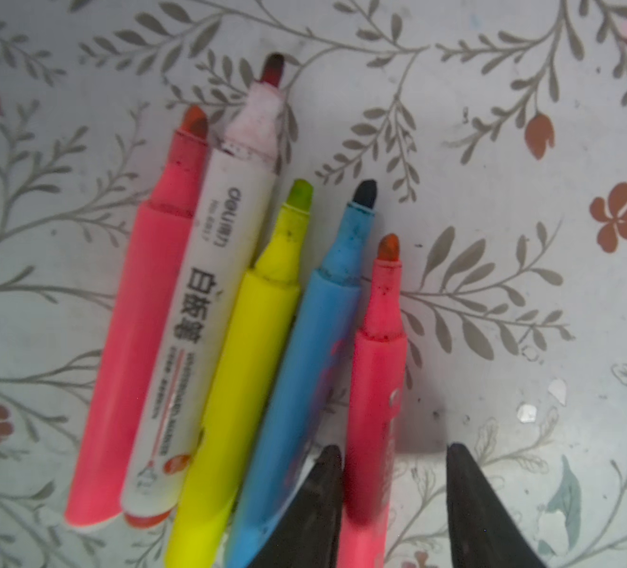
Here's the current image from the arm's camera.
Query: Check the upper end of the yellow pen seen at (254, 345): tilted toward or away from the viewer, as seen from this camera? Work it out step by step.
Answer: Ends: upper (305, 180); lower (186, 567)
Axis, lower to upper (right, down, forward): [0.31, -0.92, -0.24]
Result: toward
